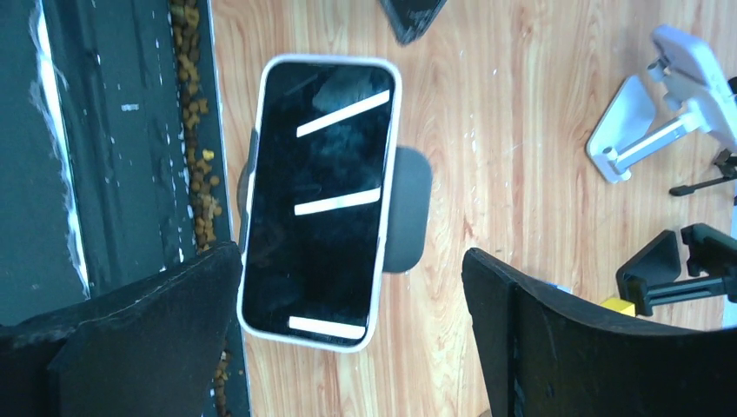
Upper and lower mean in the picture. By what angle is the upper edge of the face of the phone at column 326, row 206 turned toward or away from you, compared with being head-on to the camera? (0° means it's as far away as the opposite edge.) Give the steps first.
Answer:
Normal (right, down, forward): [-0.13, 0.00, -0.99]
Result: 0 degrees
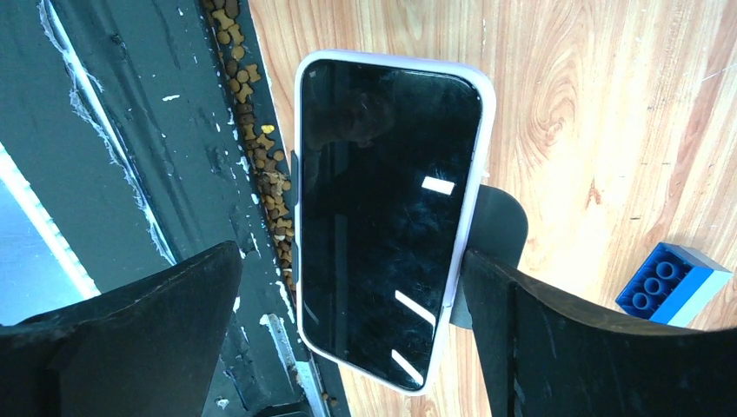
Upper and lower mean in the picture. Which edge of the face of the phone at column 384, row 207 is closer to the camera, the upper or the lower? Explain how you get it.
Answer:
Normal (right, down, forward): [-0.43, 0.37, -0.83]
Result: the upper edge
